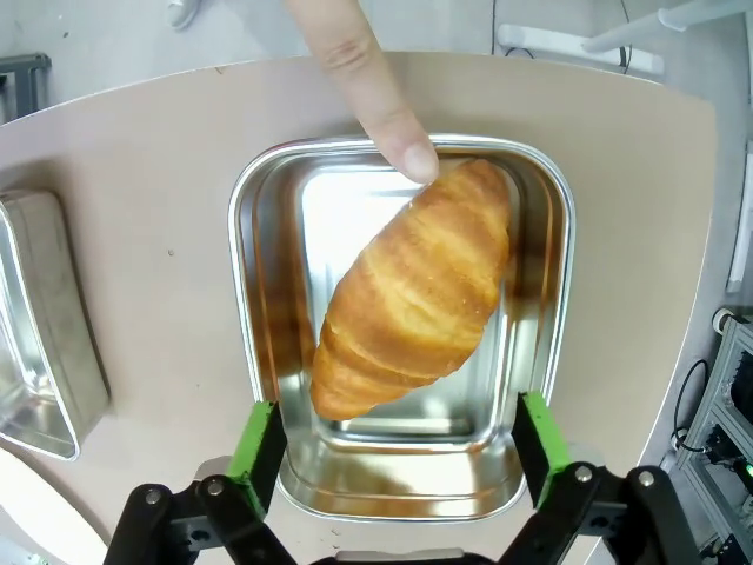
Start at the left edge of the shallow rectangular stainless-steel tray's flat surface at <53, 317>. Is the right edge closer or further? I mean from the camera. Further.
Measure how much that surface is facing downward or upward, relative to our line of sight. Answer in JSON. {"direction": "none", "degrees": 0}
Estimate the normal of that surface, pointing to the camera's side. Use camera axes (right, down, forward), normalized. x=1.00, y=-0.02, z=0.03
